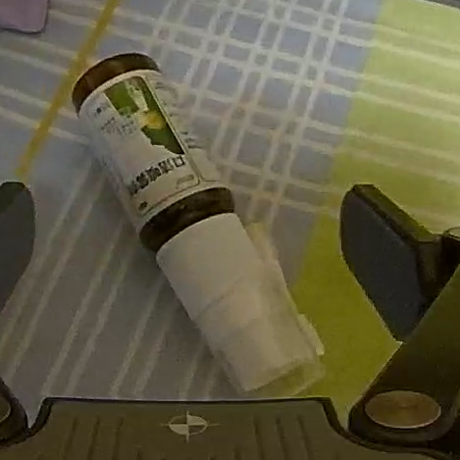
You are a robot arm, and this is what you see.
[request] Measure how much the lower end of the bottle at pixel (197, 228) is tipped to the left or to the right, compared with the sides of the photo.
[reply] 31 degrees right
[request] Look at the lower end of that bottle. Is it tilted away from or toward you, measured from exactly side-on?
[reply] toward
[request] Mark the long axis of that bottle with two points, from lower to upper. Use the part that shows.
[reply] (297, 392) and (100, 61)
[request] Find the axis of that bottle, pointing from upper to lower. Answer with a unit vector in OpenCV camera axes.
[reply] x=0.51, y=0.84, z=-0.17
